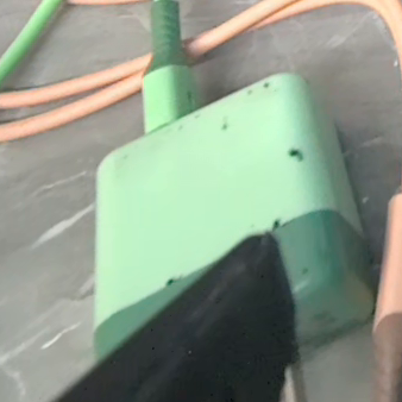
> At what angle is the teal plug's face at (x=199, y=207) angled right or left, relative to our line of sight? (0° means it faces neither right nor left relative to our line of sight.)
Left by 28°
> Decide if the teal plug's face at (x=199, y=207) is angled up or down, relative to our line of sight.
Up
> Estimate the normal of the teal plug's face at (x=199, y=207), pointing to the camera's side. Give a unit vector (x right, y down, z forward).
(-0.43, -0.39, -0.81)
